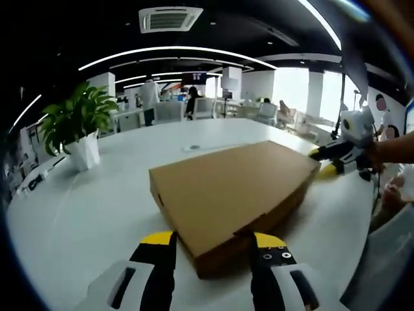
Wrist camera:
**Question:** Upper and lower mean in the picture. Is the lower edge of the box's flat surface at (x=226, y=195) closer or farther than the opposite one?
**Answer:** closer

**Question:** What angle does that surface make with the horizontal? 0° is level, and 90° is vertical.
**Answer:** 2 deg

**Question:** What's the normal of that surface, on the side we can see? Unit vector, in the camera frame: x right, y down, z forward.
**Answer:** [0.01, -0.90, -0.44]

